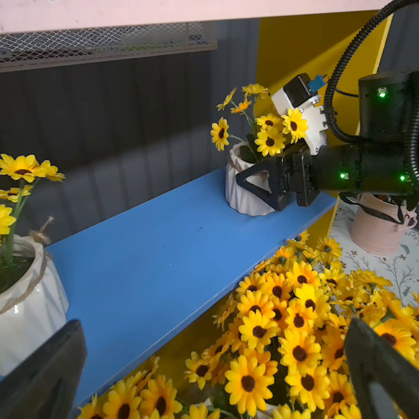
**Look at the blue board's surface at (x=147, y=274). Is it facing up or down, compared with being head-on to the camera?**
up

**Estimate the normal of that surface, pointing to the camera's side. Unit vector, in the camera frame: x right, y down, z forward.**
(0.00, -0.79, -0.61)

